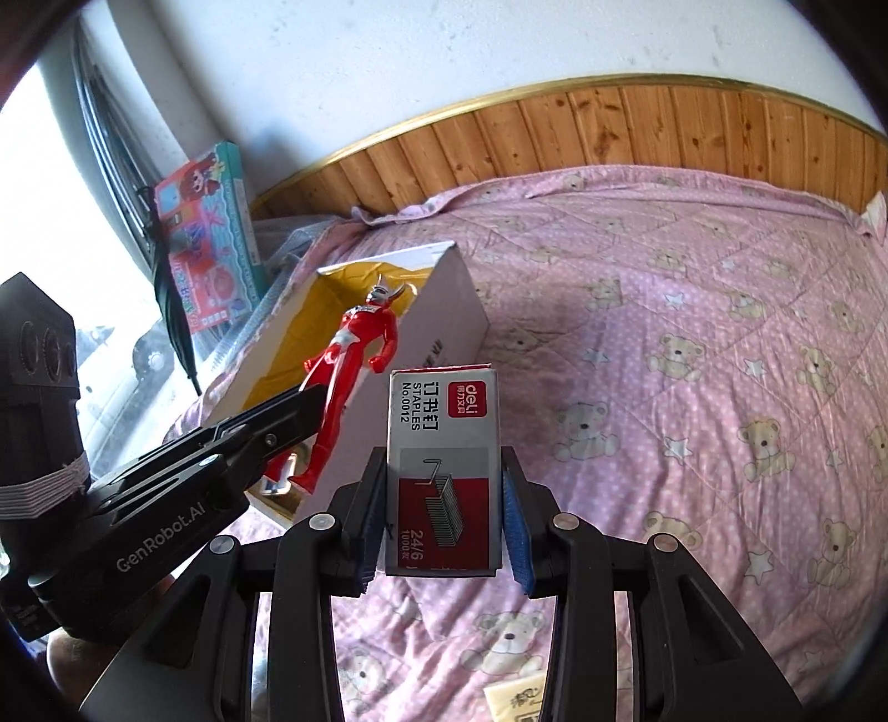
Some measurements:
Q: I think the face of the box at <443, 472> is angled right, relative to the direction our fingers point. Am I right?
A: No.
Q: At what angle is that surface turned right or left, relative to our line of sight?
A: 7° left.
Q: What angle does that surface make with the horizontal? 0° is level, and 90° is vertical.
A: 23°.
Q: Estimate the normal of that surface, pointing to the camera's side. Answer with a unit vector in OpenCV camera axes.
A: (-0.12, -0.42, -0.90)
